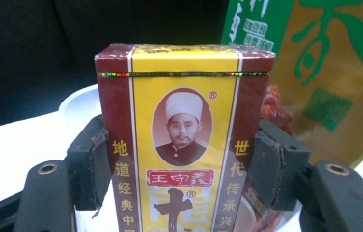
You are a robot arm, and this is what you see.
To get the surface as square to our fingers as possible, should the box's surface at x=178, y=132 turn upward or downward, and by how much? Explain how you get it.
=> Normal (right, down, forward): x=0.10, y=0.39, z=-0.92
Fingers: x=-0.11, y=-0.30, z=0.95
Result: turn it upward by 6°
